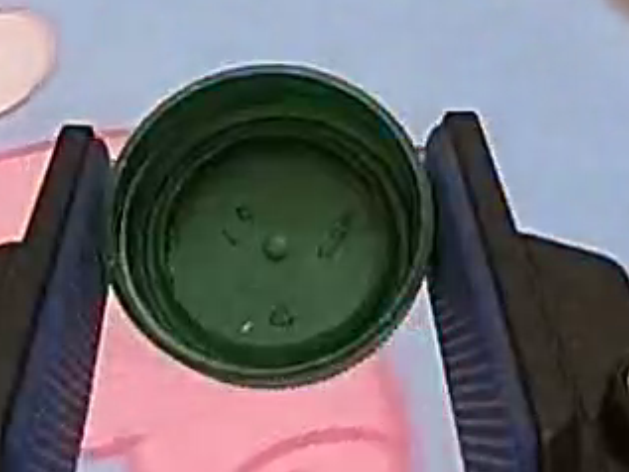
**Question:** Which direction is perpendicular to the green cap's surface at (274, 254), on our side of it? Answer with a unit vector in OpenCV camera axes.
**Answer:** [-0.04, -0.09, -1.00]

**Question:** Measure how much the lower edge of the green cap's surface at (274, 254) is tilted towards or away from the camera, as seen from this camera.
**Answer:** 4° towards the camera

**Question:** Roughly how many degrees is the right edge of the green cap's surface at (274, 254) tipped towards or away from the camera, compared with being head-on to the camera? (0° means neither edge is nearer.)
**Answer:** 4° towards the camera

